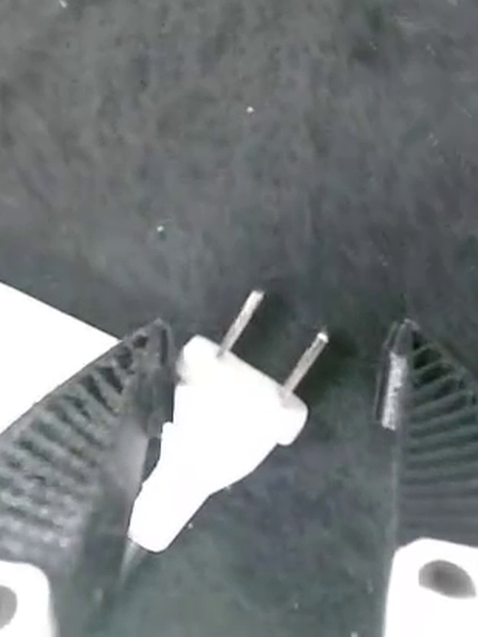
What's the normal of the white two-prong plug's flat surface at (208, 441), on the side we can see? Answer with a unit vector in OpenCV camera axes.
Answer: [-0.18, 0.35, -0.92]
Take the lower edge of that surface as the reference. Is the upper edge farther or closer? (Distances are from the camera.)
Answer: closer
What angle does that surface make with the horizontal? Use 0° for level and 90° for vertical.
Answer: 6°
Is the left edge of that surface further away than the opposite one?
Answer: yes
